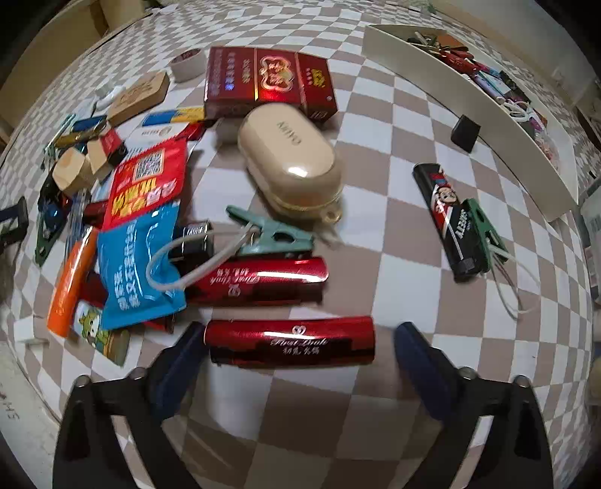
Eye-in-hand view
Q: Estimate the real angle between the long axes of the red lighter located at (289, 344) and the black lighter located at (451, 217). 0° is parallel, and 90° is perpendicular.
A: 77 degrees.
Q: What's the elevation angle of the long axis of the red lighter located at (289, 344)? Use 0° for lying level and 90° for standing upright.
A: 2 degrees.
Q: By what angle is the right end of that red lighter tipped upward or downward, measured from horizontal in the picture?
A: 0 degrees.
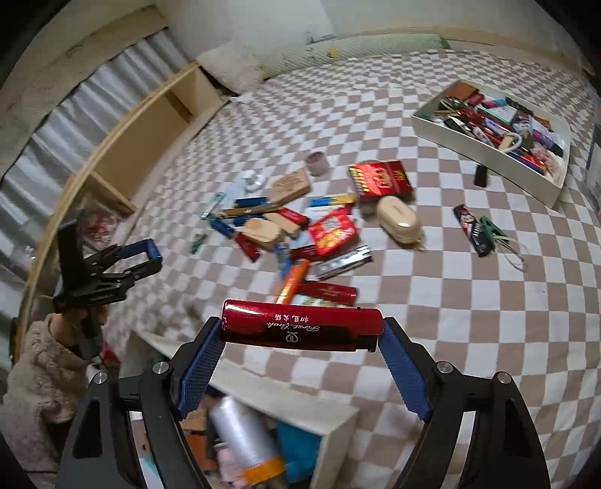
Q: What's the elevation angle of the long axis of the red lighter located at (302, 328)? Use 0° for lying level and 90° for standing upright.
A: 23 degrees.
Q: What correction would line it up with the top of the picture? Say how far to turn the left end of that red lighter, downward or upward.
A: Turn it down by 5 degrees.
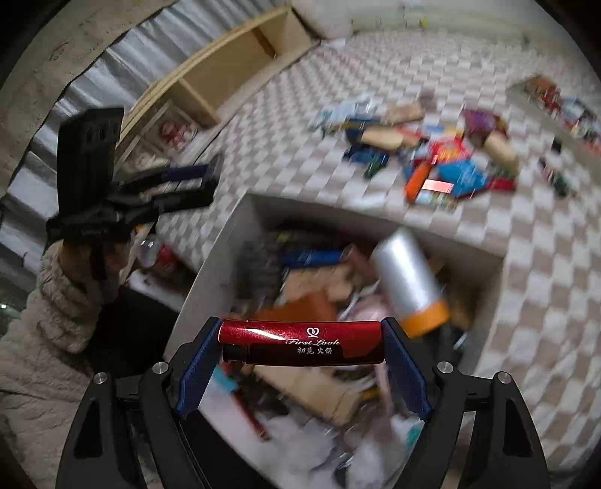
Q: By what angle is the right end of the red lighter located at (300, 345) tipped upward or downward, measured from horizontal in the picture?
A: Down by 1 degree.
